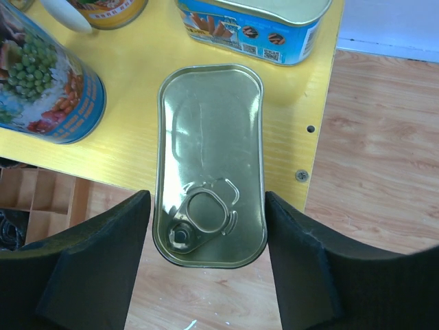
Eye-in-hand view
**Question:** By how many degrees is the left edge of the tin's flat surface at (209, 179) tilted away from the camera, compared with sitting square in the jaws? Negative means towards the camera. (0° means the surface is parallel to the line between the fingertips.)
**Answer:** 4

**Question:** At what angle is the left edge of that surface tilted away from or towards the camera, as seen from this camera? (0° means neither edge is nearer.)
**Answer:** away from the camera by 5 degrees

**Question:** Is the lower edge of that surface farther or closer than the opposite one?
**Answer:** closer

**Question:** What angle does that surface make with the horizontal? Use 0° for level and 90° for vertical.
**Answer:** 6 degrees

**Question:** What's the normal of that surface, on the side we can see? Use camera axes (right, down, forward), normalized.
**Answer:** (-0.05, -0.23, -0.97)

